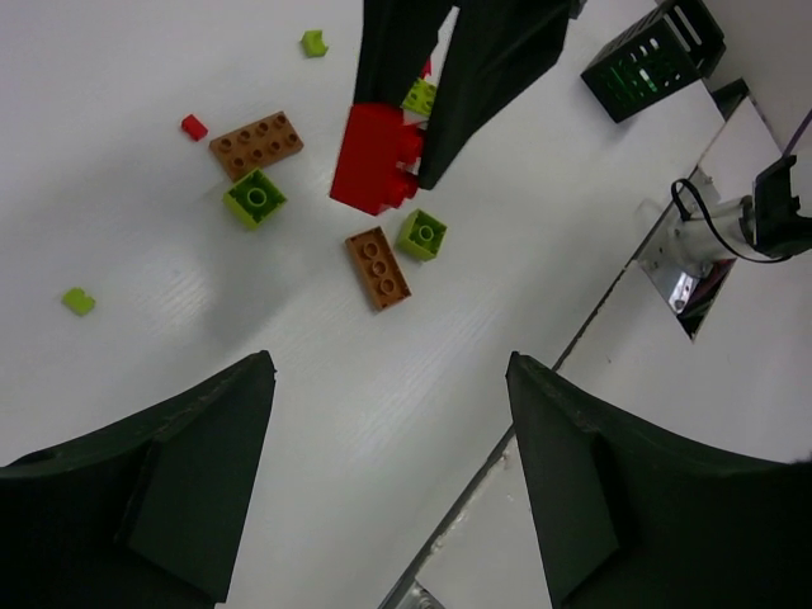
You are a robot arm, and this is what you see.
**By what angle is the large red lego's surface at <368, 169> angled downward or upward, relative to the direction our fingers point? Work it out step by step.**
Normal (right, down, forward): x=-0.26, y=0.30, z=-0.92
Fingers: x=0.00, y=-0.76, z=0.65
Result: 32 degrees up.

